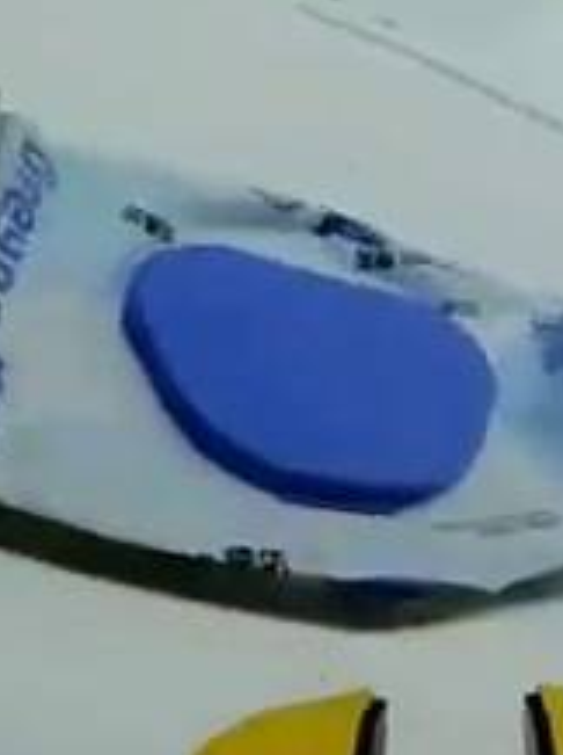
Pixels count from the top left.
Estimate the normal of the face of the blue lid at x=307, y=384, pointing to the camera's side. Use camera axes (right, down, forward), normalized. x=0.38, y=-0.59, z=-0.71
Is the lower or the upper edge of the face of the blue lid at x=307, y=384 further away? Upper.
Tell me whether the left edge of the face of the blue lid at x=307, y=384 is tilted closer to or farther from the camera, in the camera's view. Closer.
